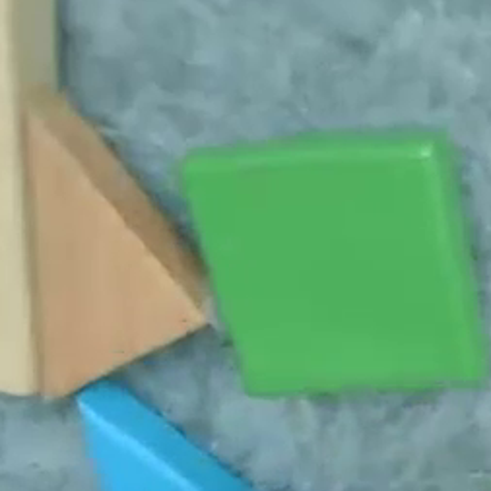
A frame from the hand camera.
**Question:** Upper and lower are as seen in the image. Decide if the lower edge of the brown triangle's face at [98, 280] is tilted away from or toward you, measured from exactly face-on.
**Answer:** Away from me.

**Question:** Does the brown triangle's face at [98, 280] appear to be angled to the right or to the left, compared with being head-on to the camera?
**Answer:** To the left.

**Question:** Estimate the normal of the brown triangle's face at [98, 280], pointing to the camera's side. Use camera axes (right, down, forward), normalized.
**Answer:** [-0.45, 0.40, -0.80]

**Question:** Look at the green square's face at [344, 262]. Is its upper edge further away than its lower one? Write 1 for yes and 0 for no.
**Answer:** 0

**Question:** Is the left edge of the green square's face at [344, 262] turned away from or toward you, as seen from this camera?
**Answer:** Away from me.

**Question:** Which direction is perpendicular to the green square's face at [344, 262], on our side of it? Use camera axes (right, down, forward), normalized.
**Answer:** [-0.43, 0.34, -0.84]

